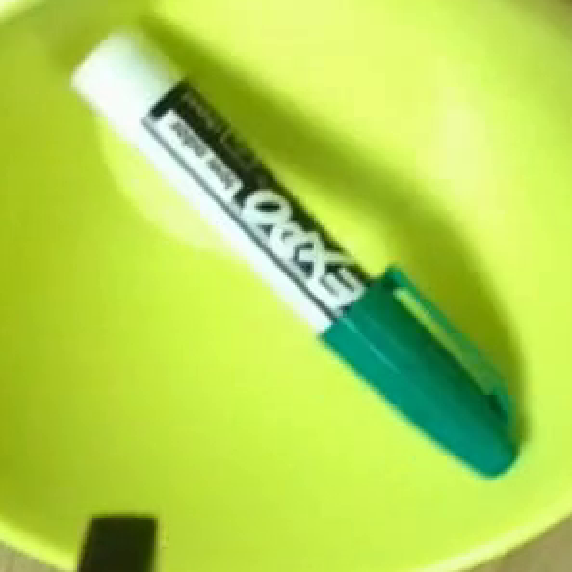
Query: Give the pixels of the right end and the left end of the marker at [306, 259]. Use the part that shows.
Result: [515, 460] and [91, 53]
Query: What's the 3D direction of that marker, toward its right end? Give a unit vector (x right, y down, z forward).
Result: x=0.72, y=0.69, z=0.08
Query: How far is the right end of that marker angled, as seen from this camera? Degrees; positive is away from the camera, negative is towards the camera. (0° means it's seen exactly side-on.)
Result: 5
